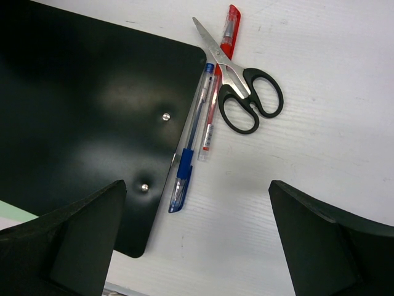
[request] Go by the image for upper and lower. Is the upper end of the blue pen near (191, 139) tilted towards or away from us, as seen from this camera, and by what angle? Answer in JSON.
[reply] {"direction": "none", "degrees": 0}
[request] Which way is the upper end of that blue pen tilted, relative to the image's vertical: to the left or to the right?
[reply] Right
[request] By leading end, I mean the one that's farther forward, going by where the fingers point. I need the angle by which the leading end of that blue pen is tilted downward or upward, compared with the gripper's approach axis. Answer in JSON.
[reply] {"direction": "up", "degrees": 44}
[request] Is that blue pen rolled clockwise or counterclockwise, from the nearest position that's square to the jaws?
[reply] CW
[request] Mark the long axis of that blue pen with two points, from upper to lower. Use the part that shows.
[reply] (208, 63) and (174, 213)
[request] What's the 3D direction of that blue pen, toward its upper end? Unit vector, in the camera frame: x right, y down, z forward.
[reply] [0.22, -0.97, -0.03]
